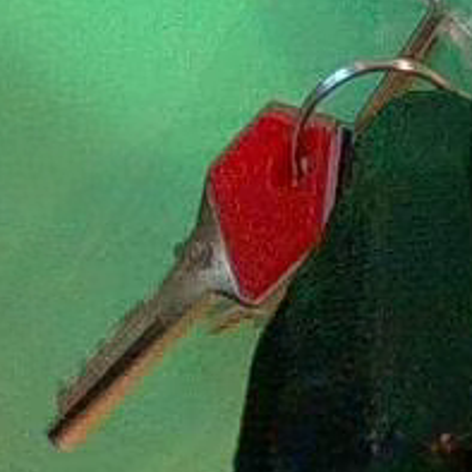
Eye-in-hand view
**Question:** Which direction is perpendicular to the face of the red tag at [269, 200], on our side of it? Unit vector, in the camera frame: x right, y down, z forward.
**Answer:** [-0.52, 0.06, -0.85]

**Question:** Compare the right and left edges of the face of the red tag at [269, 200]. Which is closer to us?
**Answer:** right

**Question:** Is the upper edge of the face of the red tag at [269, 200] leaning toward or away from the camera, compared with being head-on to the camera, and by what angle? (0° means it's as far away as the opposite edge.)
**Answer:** toward by 2°

